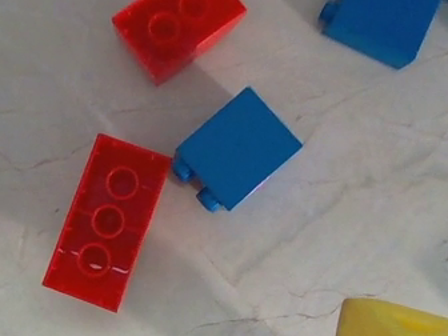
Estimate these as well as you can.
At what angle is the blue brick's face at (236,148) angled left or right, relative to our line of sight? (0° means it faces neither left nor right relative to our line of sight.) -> Right by 7°.
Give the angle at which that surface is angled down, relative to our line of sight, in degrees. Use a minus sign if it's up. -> -6
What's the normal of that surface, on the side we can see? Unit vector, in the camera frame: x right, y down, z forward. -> [0.11, -0.06, -0.99]
